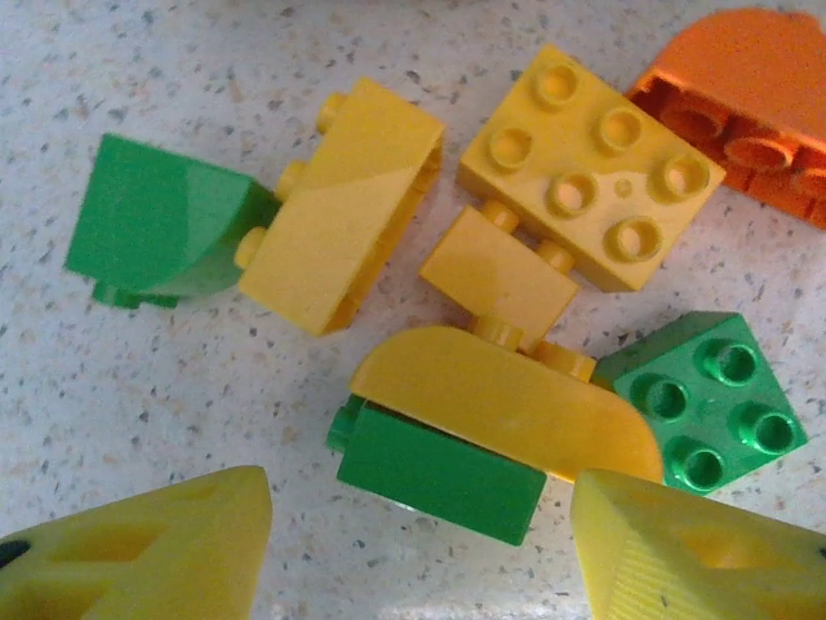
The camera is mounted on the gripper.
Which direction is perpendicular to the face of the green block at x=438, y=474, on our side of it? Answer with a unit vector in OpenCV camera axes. (-0.04, 0.03, -1.00)
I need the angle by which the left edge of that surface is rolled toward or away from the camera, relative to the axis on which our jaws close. 1 degree away
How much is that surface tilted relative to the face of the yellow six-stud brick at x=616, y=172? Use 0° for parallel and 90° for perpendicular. 3 degrees
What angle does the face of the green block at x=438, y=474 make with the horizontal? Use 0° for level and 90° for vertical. 0 degrees
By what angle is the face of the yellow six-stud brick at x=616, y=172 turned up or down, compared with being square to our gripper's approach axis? 24 degrees up
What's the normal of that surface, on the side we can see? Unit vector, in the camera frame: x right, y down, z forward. (-0.08, 0.06, -0.99)
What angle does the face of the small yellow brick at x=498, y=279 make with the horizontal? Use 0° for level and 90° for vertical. 1 degree
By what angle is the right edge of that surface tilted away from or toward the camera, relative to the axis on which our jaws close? 2 degrees toward
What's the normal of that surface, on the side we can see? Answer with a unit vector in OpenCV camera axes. (-0.05, 0.04, -1.00)
